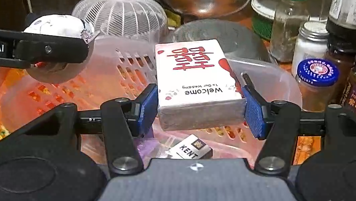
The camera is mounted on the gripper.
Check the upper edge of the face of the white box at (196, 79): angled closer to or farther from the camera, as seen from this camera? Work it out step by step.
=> Normal (right, down, forward): x=-0.10, y=-0.73, z=-0.68
Result: farther
